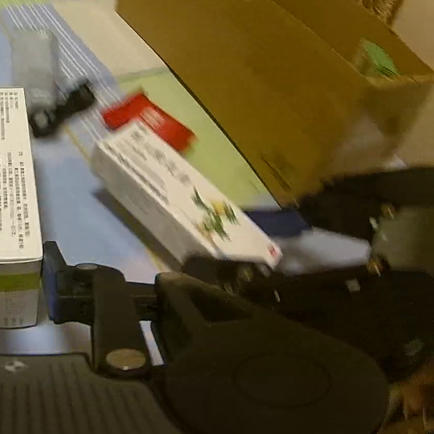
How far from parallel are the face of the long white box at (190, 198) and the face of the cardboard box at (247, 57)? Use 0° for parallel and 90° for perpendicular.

89°

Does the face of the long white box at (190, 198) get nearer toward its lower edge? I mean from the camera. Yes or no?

yes

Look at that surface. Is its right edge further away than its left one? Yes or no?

yes

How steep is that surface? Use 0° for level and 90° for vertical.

4°

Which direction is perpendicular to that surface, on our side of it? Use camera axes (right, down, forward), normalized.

x=0.41, y=-0.50, z=-0.76

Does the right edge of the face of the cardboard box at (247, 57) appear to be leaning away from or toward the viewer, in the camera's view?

toward the viewer

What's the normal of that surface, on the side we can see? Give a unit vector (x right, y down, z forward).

x=-0.77, y=0.25, z=-0.59

